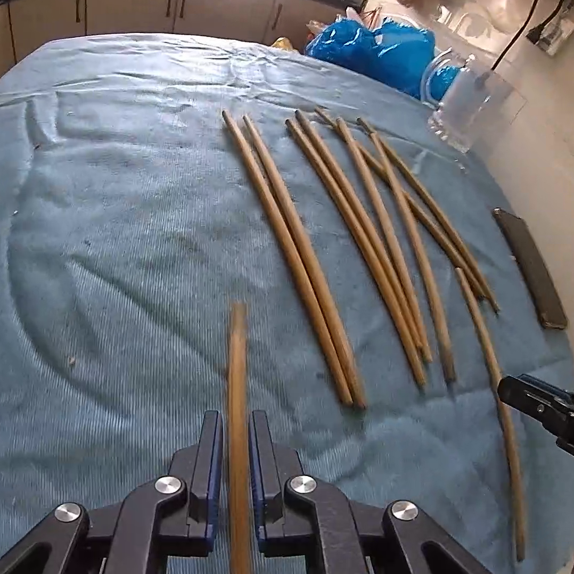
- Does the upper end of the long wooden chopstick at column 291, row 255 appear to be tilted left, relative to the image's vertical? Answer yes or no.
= yes
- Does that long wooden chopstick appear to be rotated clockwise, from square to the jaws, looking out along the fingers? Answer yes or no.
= no
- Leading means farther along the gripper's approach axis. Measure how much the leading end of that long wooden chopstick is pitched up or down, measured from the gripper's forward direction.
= up by 55 deg
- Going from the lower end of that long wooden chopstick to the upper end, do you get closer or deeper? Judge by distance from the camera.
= deeper
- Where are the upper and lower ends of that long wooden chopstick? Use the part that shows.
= column 223, row 110 and column 347, row 406
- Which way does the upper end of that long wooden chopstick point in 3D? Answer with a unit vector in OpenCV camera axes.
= x=-0.32, y=-0.86, z=0.41
